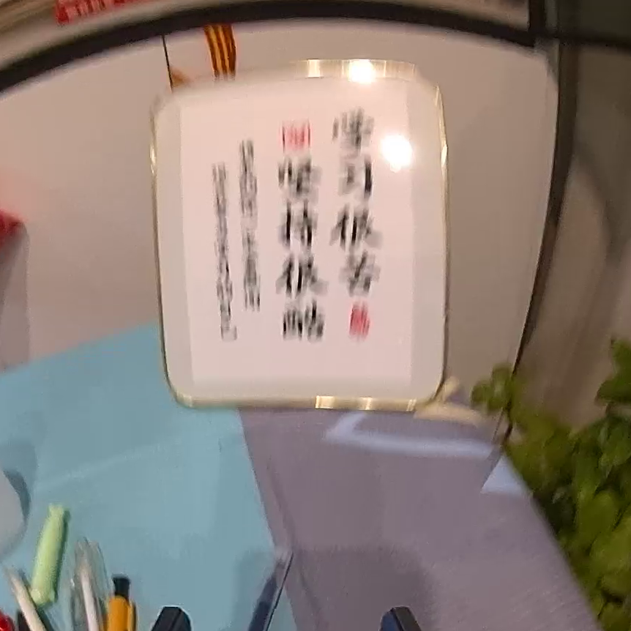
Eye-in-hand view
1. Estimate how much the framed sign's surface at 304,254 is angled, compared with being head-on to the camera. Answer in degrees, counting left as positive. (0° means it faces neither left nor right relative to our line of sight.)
6
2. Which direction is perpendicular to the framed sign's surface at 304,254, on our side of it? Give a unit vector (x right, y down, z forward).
(-0.09, 0.06, -0.99)
